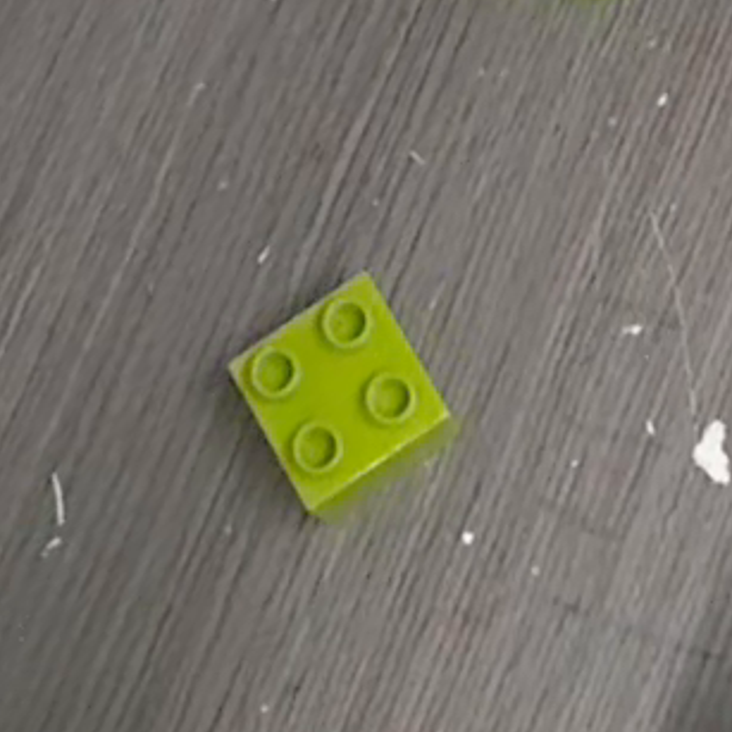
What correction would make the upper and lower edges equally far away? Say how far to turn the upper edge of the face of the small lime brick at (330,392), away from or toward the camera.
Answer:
turn it 12 degrees toward the camera
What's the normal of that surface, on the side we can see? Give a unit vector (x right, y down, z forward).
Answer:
(-0.14, -0.23, -0.96)
